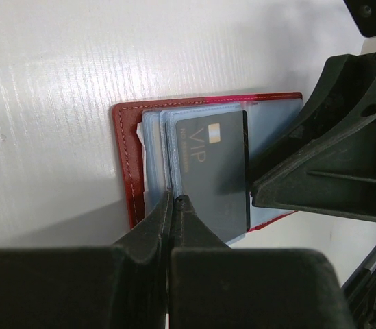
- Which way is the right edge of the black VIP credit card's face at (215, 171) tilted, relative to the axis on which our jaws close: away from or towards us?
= away from us
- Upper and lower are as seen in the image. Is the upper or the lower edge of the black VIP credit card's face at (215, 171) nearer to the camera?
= the upper edge
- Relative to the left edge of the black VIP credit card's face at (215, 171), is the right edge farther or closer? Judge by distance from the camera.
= farther
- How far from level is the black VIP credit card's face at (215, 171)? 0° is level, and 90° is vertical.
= 3°
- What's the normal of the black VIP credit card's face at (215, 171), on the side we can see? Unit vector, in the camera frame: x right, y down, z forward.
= x=0.59, y=0.13, z=-0.79
